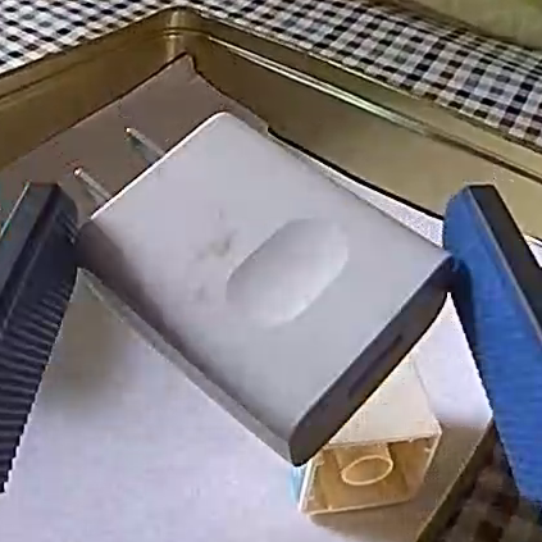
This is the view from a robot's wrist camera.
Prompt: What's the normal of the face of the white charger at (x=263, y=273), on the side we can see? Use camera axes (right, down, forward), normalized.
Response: x=-0.09, y=-0.43, z=-0.90

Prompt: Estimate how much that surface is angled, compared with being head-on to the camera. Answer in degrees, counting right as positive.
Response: -6

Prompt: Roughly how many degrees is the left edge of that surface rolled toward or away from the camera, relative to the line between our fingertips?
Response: 6° away from the camera

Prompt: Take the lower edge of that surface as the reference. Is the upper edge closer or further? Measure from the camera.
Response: Further

